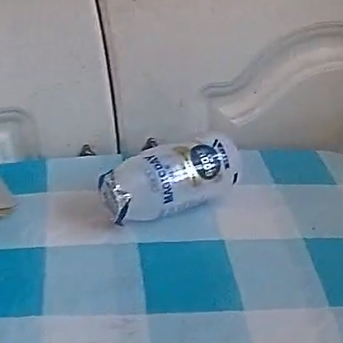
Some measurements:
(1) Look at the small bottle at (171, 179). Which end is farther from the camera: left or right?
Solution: the right end
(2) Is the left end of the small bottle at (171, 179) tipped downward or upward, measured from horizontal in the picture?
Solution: downward
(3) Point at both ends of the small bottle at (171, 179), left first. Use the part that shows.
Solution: (101, 198) and (240, 161)
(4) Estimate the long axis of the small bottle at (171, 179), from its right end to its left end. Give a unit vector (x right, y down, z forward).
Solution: (-0.87, 0.23, -0.44)
